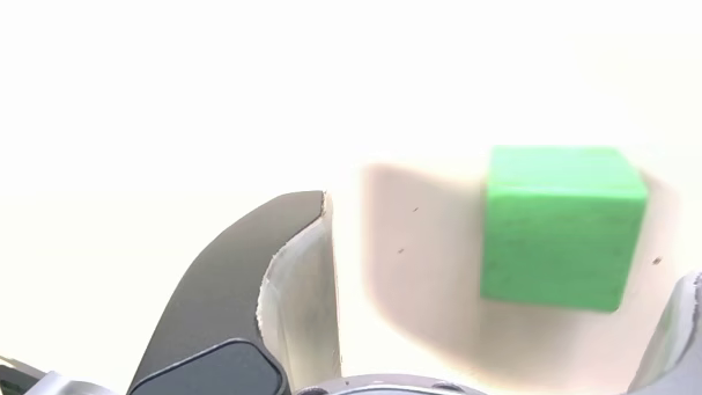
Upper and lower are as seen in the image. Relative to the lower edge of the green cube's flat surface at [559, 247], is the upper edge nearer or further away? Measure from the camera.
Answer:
Nearer
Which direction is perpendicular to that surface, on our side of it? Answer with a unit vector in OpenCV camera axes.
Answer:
[-0.28, 0.38, -0.88]
